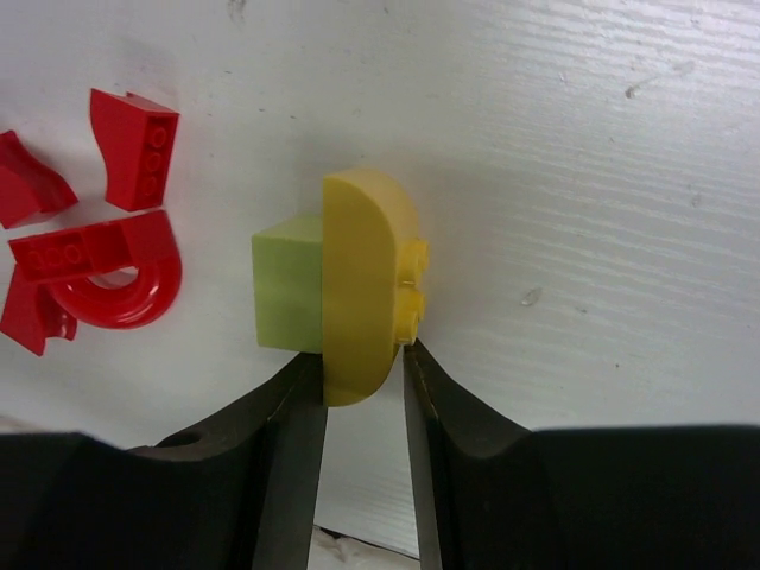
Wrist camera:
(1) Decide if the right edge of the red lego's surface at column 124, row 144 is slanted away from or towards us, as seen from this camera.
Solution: Towards us
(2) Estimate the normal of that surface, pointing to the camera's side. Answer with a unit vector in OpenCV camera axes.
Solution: [-0.20, 0.30, -0.93]
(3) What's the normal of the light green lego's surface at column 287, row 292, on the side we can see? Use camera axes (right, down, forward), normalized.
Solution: [-0.21, 0.31, -0.93]
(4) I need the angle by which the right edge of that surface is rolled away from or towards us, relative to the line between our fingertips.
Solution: Towards us by 12 deg
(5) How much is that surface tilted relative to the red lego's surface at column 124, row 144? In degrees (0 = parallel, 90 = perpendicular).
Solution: 1 deg
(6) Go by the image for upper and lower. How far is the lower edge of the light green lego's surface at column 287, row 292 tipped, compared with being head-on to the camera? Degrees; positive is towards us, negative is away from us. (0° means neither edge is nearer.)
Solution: -21
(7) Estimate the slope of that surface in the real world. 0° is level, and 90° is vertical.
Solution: 1 deg
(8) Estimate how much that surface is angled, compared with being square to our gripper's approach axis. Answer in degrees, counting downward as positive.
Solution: -31
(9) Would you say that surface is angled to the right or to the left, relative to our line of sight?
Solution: To the left
